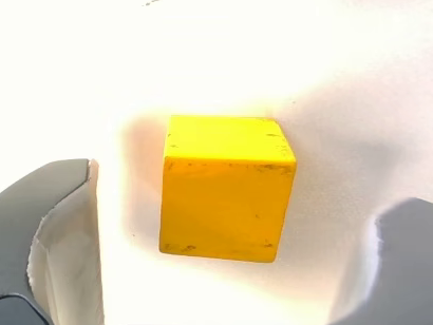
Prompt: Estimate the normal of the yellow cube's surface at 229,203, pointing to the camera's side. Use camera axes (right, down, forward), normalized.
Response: x=0.07, y=0.42, z=-0.91

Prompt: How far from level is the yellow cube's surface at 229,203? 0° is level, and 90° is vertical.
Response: 3 degrees.

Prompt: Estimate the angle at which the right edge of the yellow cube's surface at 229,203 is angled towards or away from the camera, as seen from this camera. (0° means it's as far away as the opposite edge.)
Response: 6 degrees away.

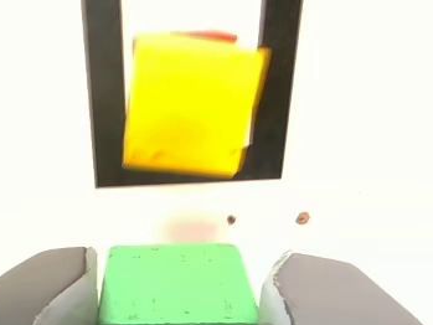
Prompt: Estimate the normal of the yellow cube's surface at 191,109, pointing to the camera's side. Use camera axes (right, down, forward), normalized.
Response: x=0.16, y=0.24, z=-0.96

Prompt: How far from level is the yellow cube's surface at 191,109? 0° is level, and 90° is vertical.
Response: 2 degrees.

